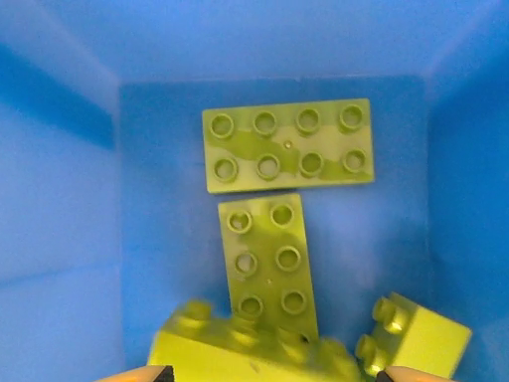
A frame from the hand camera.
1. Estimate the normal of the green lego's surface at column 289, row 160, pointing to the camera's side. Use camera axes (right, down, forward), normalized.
x=-0.05, y=-0.04, z=-1.00
